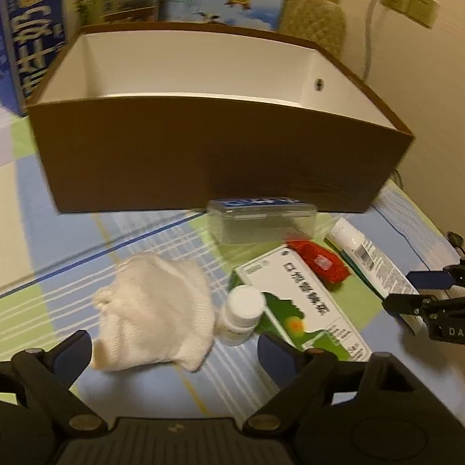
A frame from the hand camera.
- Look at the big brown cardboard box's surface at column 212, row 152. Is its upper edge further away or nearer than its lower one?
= nearer
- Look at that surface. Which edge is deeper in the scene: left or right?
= the right edge
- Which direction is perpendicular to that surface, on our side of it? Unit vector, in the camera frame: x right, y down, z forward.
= (0.17, 0.80, -0.57)
